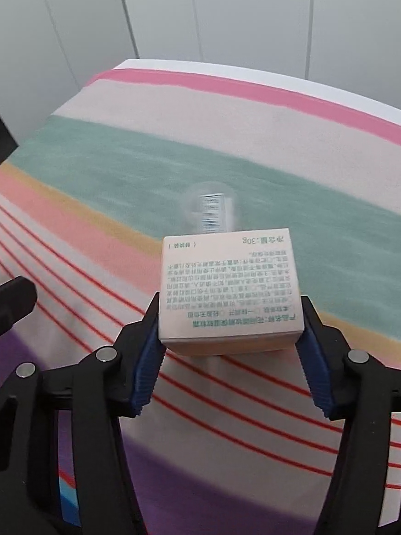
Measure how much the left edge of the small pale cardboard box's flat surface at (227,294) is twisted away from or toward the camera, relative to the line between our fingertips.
away by 4 degrees
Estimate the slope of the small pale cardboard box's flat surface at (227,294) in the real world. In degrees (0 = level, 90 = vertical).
1 degree
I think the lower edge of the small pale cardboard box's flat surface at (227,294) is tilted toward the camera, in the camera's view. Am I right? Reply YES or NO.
YES
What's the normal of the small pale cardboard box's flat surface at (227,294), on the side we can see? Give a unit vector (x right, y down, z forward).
x=-0.15, y=-0.40, z=-0.90
